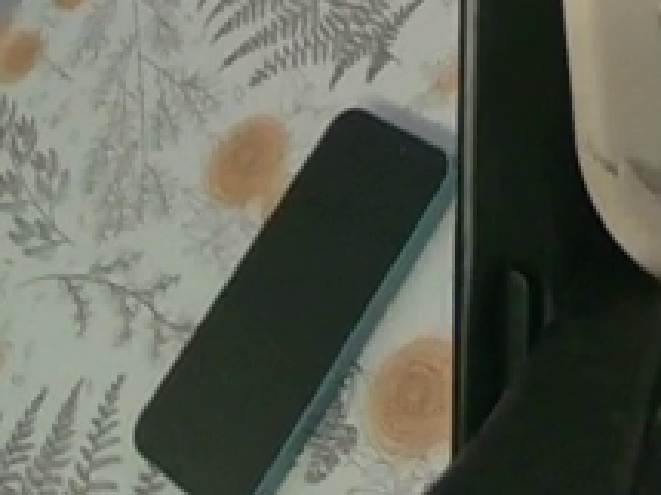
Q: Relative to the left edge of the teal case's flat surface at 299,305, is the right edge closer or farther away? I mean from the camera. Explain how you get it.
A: Normal (right, down, forward): (-0.56, -0.34, -0.75)
Result: Closer
